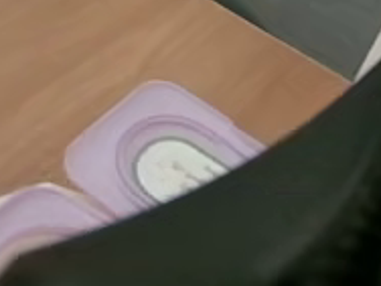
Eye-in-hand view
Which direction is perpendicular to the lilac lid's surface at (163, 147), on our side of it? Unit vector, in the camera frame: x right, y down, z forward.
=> (0.39, -0.55, -0.74)
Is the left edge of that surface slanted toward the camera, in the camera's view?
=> Yes.
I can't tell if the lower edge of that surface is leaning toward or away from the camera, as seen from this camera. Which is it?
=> Toward.
